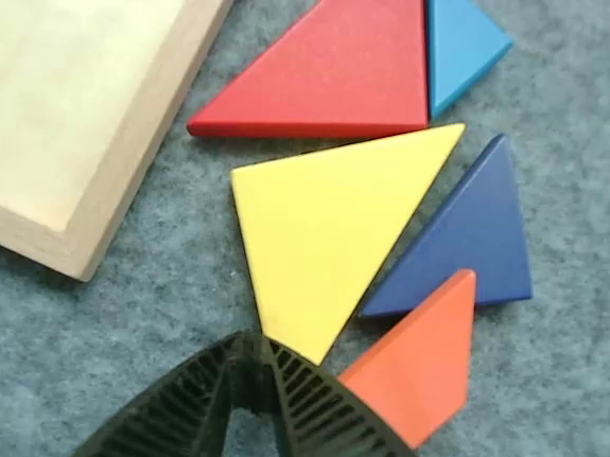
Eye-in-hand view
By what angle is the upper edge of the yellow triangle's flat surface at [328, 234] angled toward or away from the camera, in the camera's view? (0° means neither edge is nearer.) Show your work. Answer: Normal (right, down, forward): [0.08, -0.16, -0.98]
Result: 8° away
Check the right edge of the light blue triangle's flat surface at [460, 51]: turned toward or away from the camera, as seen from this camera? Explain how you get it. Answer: Normal (right, down, forward): [0.09, -0.17, -0.98]
Result: Away
